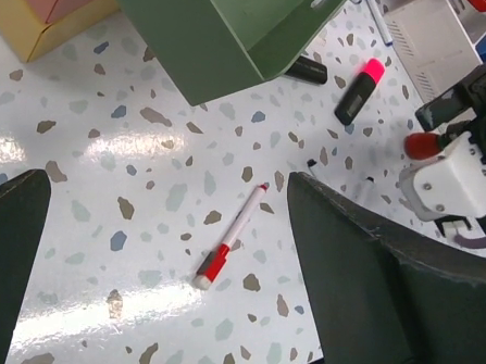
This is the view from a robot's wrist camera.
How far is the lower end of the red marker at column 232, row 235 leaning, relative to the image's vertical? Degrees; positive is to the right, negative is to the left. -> -33
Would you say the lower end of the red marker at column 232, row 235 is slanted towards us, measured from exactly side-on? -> yep
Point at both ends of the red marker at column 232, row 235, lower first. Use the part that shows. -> column 198, row 288 and column 265, row 184
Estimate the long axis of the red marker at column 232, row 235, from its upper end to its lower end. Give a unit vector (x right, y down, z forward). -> (-0.48, 0.69, -0.54)
